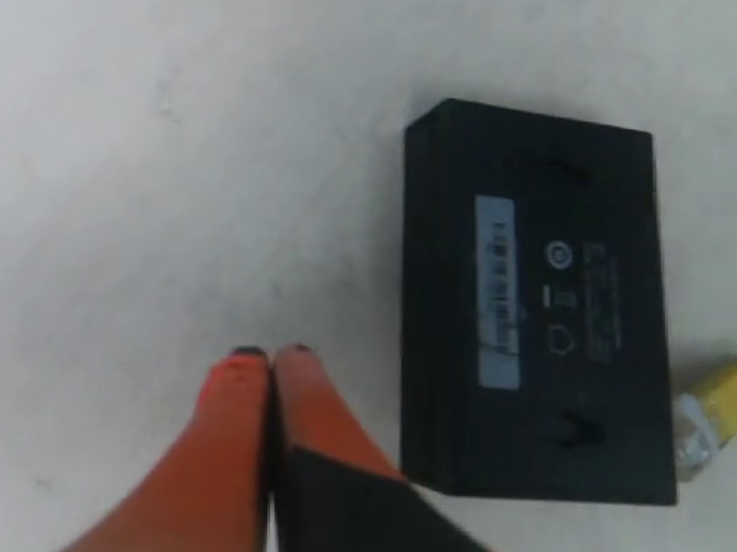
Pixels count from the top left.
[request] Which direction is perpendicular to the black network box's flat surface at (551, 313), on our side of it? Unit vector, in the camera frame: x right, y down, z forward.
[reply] (0.37, -0.14, -0.92)
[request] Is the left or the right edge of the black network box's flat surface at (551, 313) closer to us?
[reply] left
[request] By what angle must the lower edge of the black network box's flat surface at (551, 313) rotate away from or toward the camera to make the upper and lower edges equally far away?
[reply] turn it 7 degrees away from the camera
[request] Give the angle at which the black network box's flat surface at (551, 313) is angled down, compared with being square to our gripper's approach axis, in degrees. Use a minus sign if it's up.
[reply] -34
